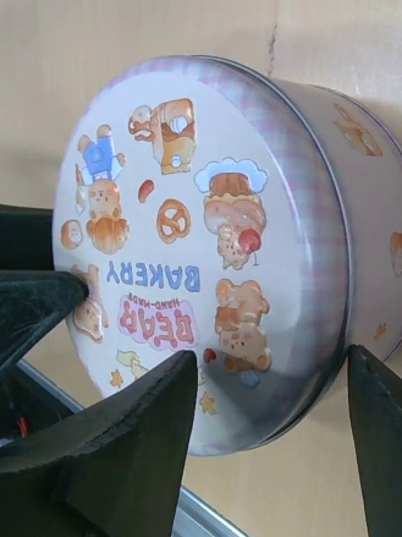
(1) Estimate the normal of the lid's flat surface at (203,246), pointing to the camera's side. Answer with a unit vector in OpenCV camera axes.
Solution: (-0.72, 0.11, -0.68)
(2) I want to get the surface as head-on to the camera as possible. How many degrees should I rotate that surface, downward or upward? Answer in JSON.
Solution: {"turn": "up", "degrees": 6}
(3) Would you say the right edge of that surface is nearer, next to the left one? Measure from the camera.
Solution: yes
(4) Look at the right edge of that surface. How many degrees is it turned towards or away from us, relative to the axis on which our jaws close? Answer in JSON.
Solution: {"direction": "towards", "degrees": 36}
